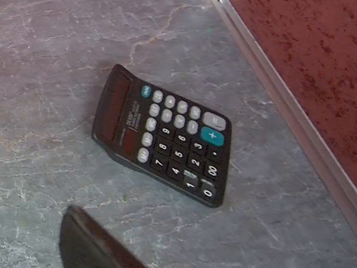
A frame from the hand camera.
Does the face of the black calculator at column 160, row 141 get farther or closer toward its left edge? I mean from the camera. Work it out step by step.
Normal (right, down, forward): [0.48, -0.40, -0.78]
Result: closer
